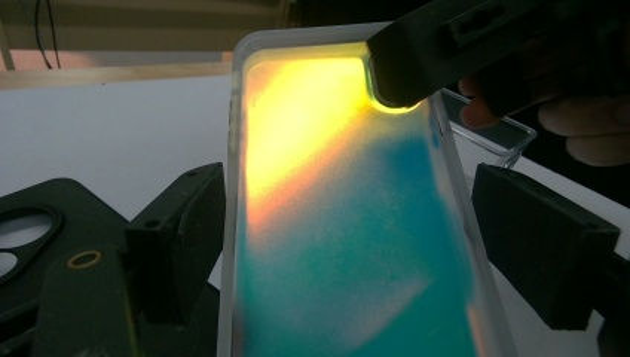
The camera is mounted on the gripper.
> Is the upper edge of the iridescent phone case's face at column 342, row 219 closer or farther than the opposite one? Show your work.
Normal (right, down, forward): [-0.06, -0.31, -0.95]
Result: Farther.
